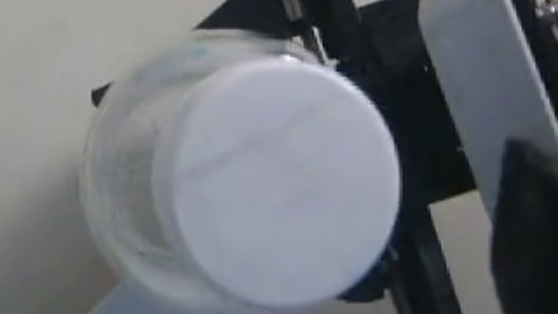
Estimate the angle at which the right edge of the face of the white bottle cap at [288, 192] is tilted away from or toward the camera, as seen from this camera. Away by 8°
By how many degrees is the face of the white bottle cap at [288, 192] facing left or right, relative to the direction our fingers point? Right by 5°
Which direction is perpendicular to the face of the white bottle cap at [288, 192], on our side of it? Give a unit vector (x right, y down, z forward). x=0.13, y=-0.01, z=-0.99
